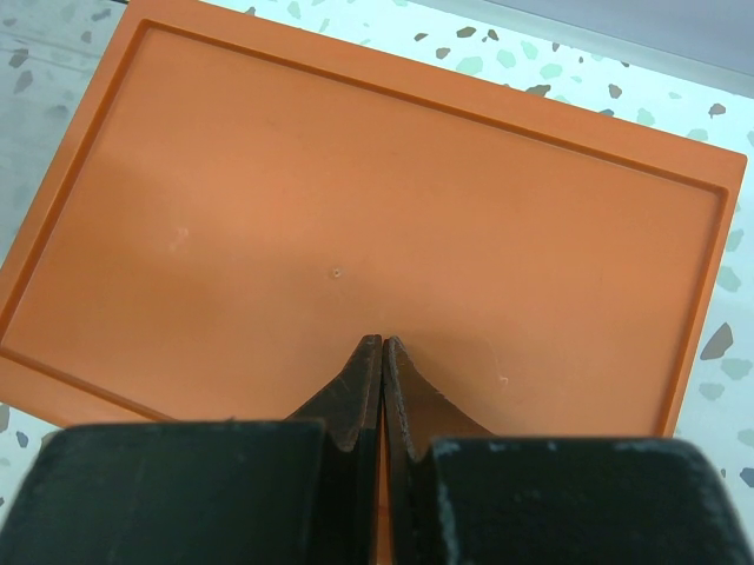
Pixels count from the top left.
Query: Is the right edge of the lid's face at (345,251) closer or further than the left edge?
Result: closer
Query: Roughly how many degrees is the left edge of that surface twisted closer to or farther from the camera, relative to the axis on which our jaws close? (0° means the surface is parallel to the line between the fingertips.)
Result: farther from the camera by 3°
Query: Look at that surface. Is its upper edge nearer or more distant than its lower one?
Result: more distant
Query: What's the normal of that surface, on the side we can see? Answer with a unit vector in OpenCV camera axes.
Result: x=-0.08, y=-0.16, z=-0.98
